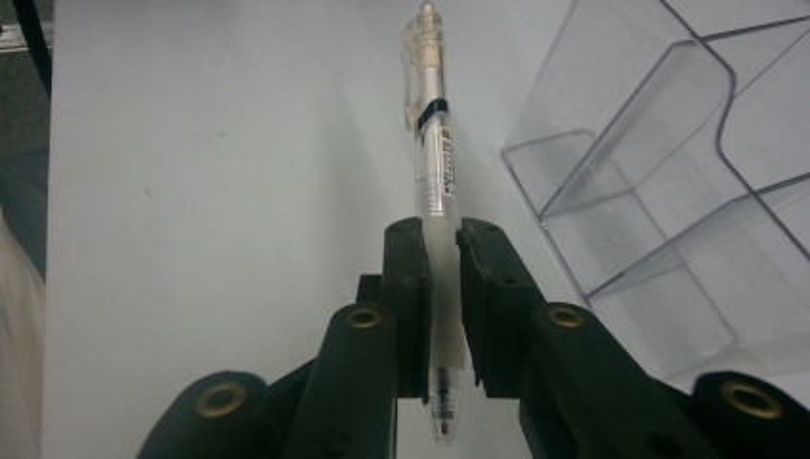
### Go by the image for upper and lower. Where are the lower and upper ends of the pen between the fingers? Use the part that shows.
(455,444) and (421,3)

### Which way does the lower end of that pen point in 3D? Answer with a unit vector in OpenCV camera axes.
x=0.04, y=0.92, z=-0.39

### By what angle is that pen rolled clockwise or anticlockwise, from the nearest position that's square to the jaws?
3 degrees anticlockwise

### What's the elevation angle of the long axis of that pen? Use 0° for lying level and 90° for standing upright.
5 degrees

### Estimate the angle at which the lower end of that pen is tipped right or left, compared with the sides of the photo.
4 degrees right

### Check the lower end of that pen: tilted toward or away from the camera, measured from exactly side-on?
Toward

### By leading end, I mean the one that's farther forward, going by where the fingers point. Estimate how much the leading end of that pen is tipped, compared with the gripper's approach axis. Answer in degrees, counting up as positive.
49

